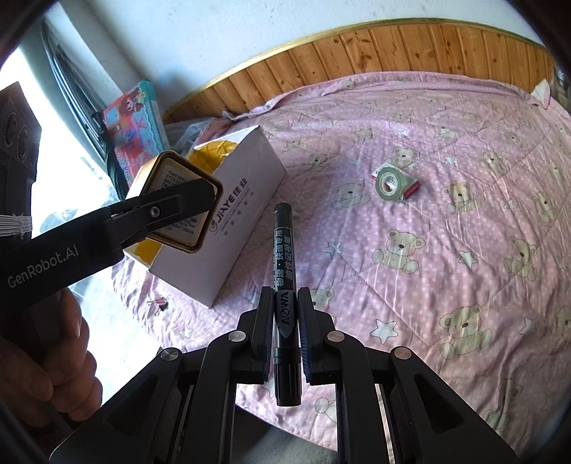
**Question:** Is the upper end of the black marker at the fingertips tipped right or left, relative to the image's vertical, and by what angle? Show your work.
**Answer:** Ends: upper (283, 202); lower (288, 406)
Result: left by 2°

